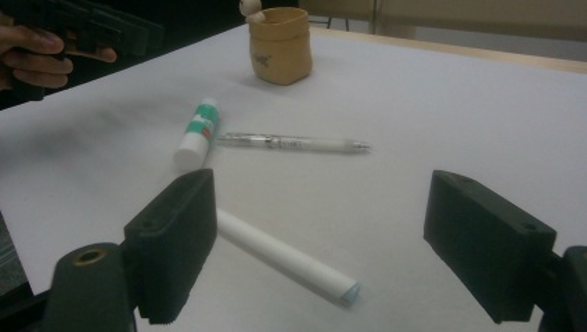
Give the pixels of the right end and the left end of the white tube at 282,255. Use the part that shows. 356,296 and 213,217
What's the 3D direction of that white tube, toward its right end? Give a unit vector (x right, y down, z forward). (0.80, 0.27, -0.54)
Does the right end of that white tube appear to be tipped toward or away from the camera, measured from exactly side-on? Toward the camera.
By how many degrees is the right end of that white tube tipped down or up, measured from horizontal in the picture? 29° down.
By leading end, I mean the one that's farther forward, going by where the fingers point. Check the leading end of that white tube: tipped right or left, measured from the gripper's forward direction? Left.
